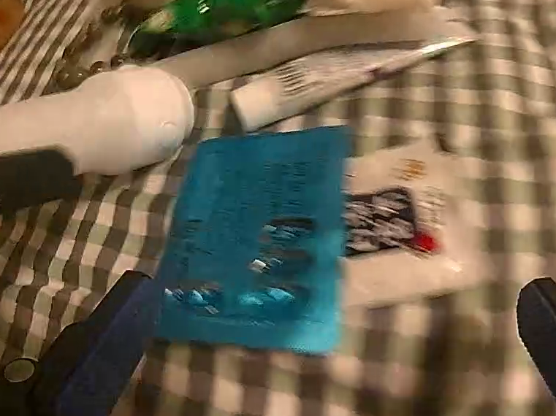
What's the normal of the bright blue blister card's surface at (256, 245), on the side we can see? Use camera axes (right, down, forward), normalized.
(-0.25, -0.55, -0.80)
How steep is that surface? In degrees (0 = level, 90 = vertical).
7 degrees
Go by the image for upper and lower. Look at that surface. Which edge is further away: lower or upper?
upper
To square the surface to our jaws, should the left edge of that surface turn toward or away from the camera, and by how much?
turn it toward the camera by 8 degrees
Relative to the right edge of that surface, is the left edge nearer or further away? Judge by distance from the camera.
further away
